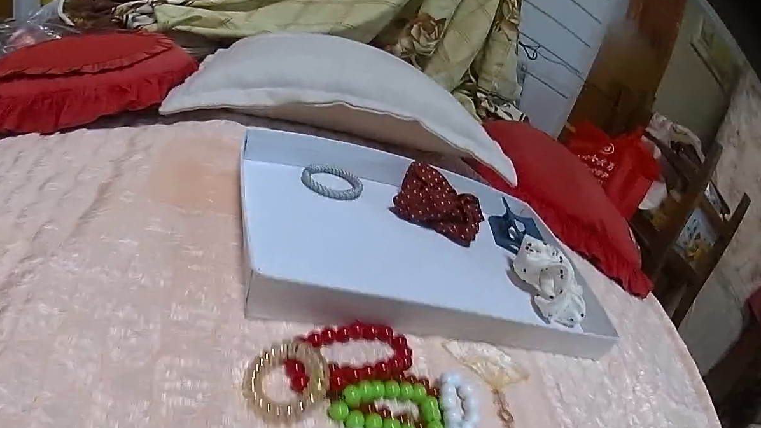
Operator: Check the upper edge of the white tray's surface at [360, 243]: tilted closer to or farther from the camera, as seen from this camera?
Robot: farther from the camera
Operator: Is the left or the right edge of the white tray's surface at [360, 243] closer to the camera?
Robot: the left edge
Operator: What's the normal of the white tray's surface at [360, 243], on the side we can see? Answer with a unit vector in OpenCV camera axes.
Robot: (0.36, -0.81, -0.46)
